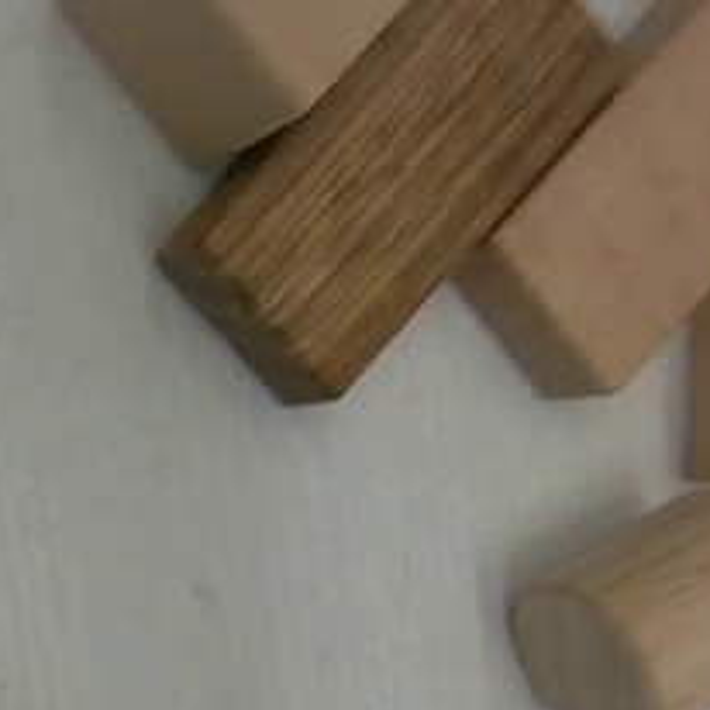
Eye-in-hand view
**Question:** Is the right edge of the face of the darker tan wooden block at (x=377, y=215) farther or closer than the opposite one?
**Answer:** farther

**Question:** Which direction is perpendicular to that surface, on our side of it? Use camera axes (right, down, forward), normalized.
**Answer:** (0.50, -0.06, -0.87)

